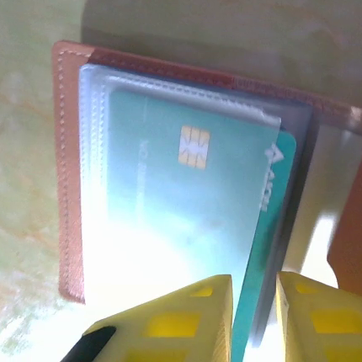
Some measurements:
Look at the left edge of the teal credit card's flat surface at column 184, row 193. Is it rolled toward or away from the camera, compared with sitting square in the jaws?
away from the camera

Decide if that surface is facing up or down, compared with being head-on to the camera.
down

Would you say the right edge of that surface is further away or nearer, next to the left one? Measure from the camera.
nearer

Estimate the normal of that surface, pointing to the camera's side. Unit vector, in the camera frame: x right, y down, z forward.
x=-0.47, y=0.35, z=-0.81

